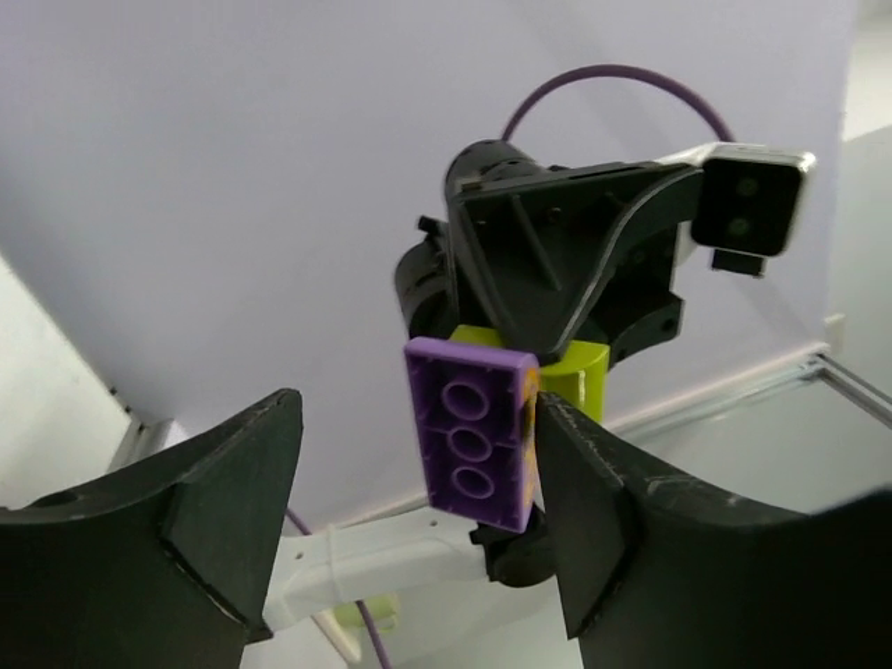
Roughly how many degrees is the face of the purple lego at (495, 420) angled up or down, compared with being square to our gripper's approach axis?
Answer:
16 degrees up
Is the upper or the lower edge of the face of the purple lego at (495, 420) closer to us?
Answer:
the upper edge
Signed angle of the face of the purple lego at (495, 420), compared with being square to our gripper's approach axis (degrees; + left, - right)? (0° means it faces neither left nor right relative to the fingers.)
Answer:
23
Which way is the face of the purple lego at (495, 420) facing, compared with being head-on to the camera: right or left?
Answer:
left
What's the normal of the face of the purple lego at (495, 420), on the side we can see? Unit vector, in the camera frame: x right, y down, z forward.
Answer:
[-0.37, 0.52, -0.77]
